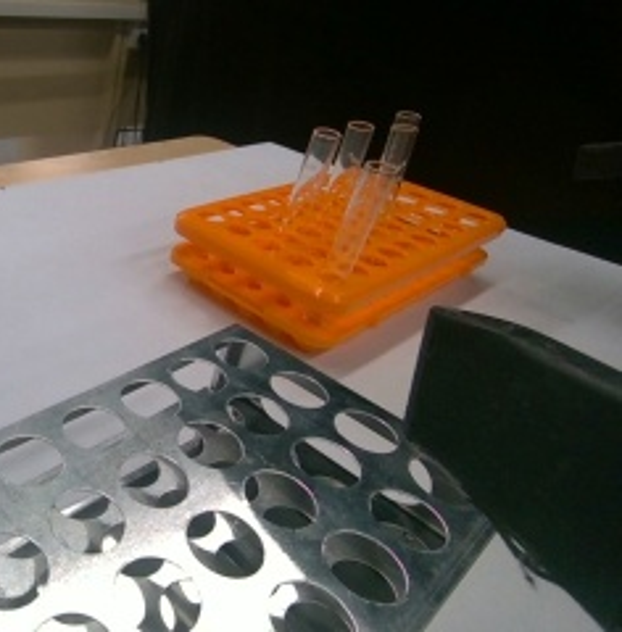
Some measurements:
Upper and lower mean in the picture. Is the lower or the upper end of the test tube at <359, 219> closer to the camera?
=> the upper end
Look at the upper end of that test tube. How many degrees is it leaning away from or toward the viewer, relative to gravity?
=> toward the viewer by 7 degrees
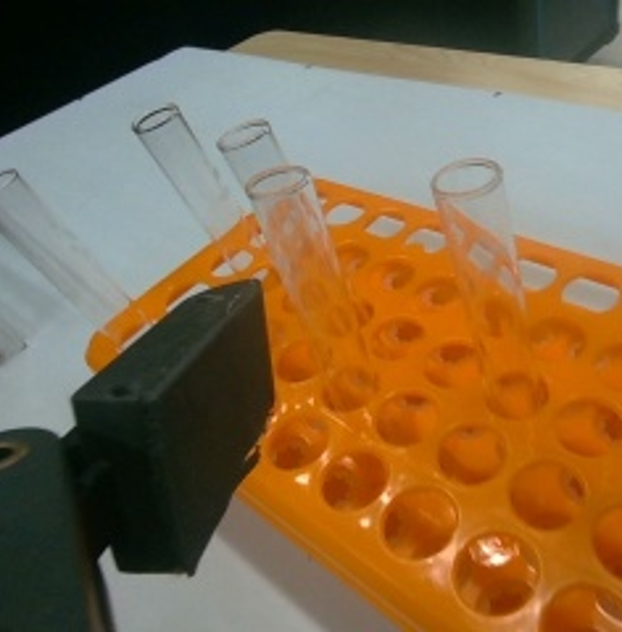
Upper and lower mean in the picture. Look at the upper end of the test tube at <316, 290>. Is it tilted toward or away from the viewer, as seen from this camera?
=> toward the viewer
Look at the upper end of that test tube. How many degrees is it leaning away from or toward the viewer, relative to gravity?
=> toward the viewer by 3 degrees
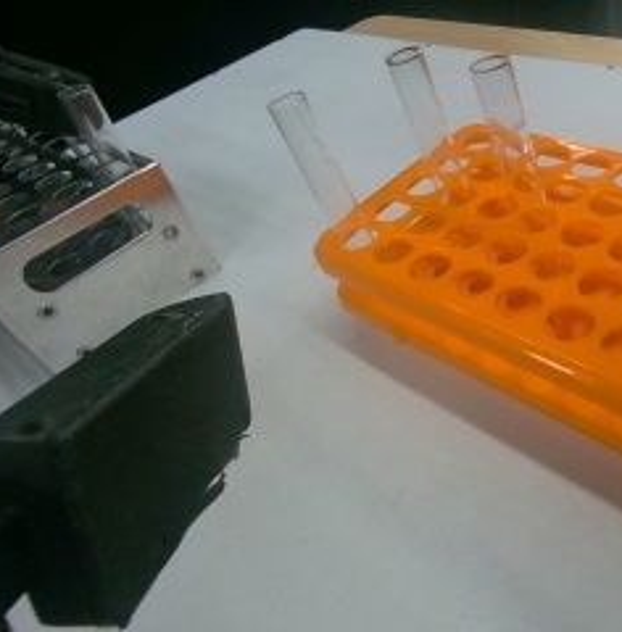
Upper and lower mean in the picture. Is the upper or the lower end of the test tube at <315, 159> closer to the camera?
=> the upper end
